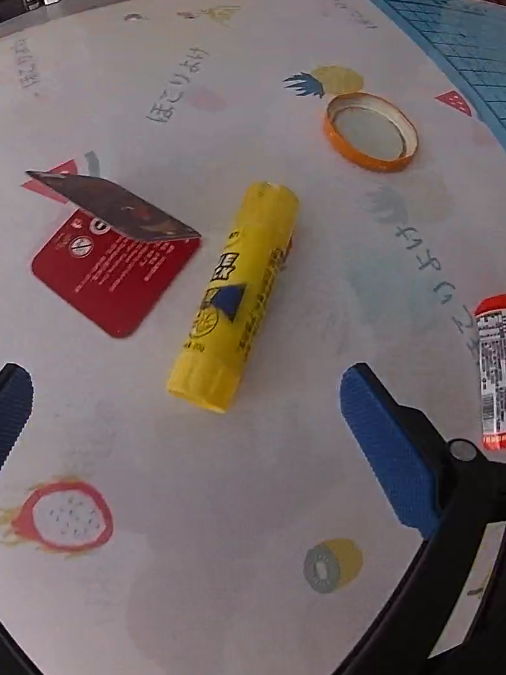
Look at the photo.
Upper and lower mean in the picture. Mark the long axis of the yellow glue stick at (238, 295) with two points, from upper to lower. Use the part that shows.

(278, 184) and (194, 404)

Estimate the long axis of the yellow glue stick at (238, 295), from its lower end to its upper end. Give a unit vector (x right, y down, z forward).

(0.33, -0.91, 0.27)

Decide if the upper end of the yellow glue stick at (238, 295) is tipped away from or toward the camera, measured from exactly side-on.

Away

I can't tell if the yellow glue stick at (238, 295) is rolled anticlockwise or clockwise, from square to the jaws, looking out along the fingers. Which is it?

Clockwise

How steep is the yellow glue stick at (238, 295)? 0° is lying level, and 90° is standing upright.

0°

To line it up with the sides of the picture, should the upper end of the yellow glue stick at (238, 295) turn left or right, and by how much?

Turn it 21° left

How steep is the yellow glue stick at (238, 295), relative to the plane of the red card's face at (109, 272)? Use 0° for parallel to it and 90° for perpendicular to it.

0°

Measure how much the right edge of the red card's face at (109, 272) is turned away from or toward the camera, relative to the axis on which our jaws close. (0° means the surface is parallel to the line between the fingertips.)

3° toward

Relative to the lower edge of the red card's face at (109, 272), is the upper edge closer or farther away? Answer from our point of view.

Farther away

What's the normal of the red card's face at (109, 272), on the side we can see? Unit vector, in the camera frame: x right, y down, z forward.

(0.12, -0.25, -0.96)

